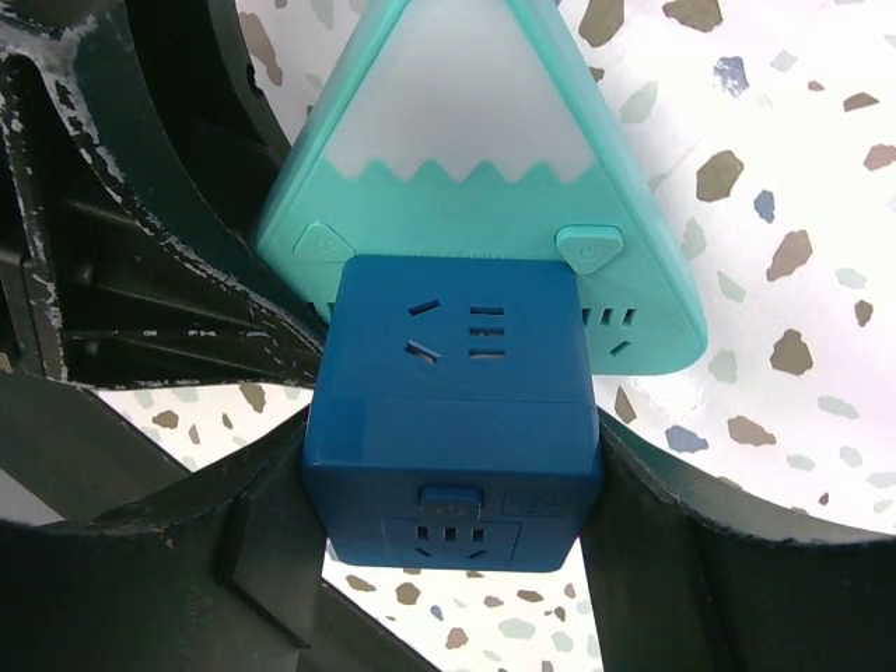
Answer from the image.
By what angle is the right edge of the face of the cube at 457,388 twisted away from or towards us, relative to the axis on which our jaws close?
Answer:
1° away
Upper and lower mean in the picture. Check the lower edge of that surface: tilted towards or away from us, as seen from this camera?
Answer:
towards
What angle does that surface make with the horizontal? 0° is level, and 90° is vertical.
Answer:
62°
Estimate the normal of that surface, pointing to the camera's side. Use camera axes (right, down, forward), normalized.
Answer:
(0.00, -0.64, -0.77)
